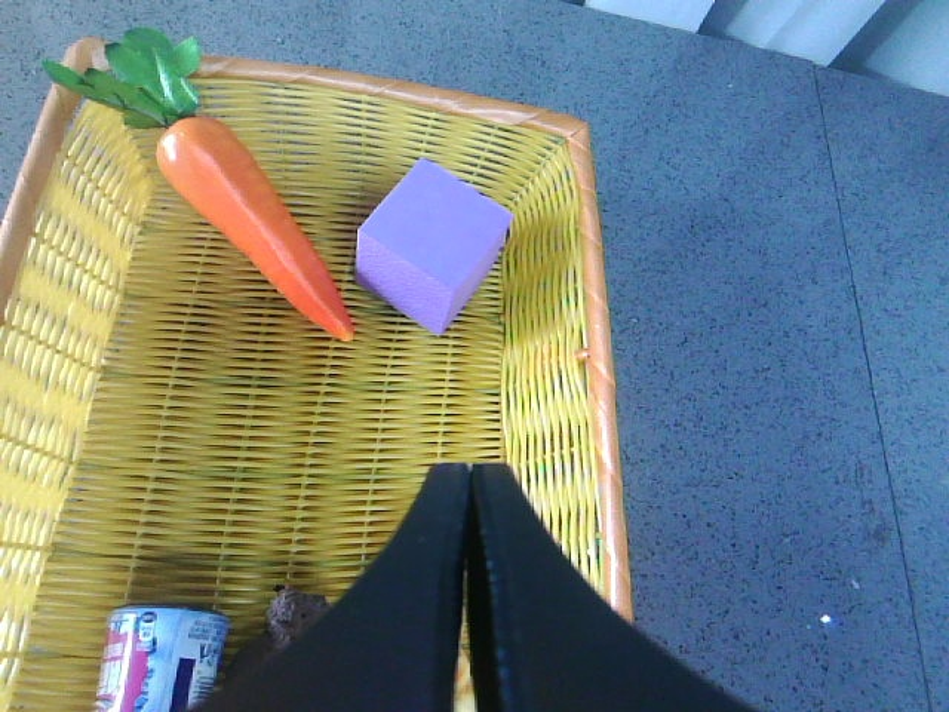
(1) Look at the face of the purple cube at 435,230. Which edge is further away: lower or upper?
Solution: the upper edge
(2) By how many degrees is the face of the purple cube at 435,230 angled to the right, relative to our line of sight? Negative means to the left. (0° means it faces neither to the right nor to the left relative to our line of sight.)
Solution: 9
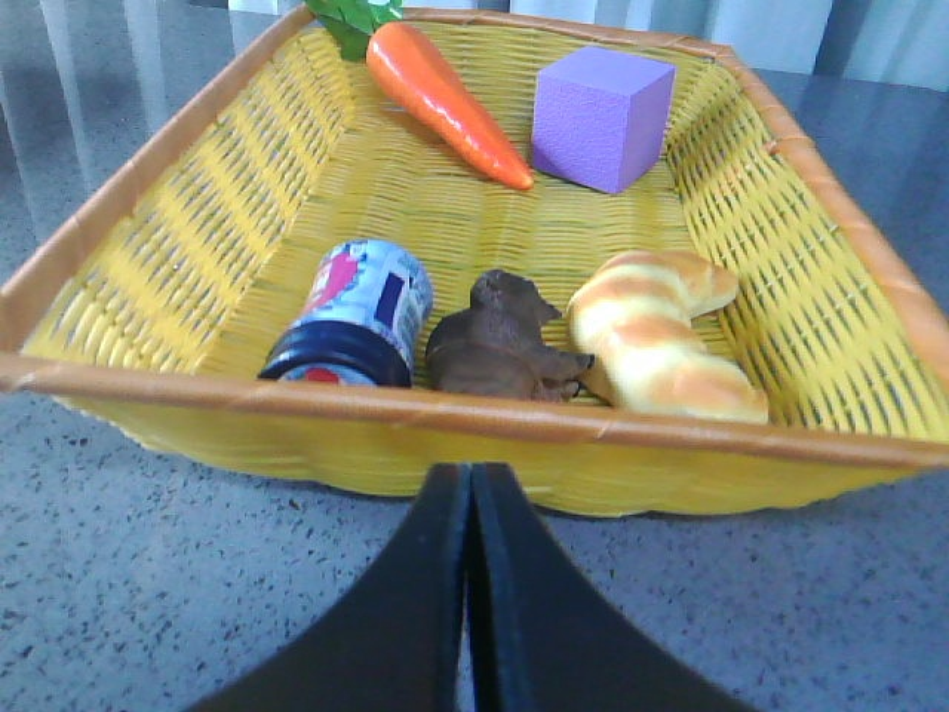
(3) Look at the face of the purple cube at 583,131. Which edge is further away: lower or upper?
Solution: the lower edge
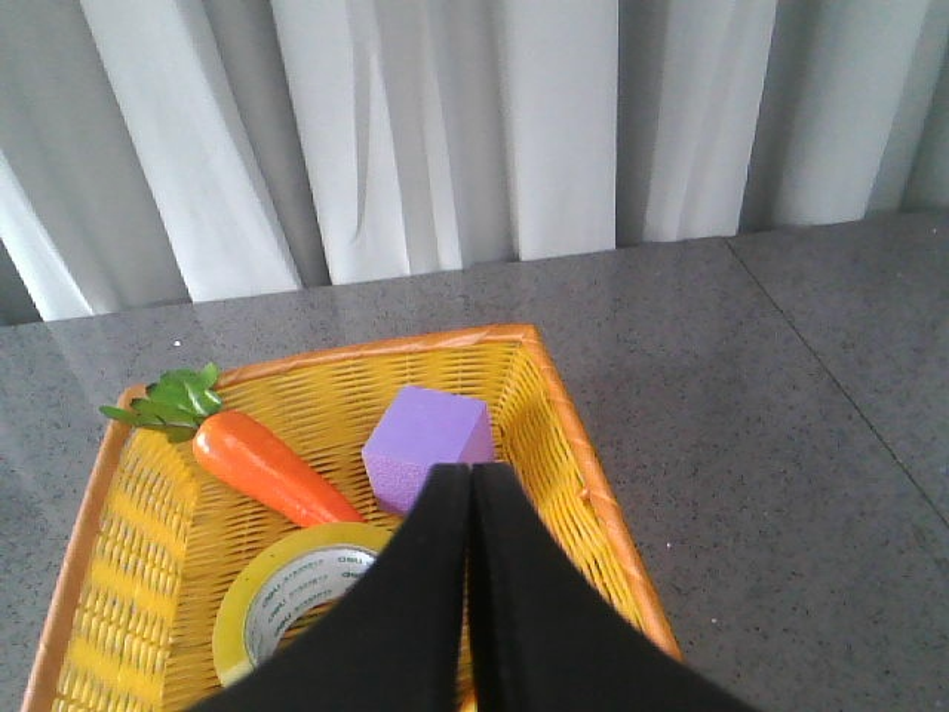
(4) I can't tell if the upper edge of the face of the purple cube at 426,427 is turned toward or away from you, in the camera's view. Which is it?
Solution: away
